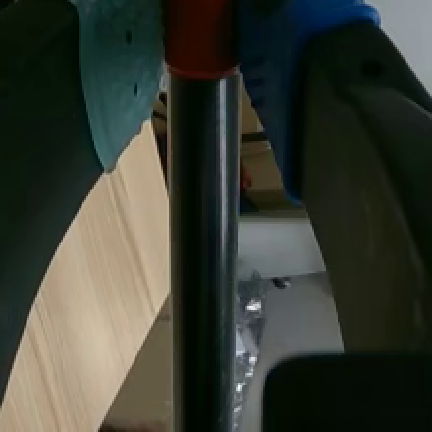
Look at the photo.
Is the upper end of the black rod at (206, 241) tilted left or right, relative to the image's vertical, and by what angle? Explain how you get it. Ends: upper (211, 75); lower (201, 431)
Result: 2° right
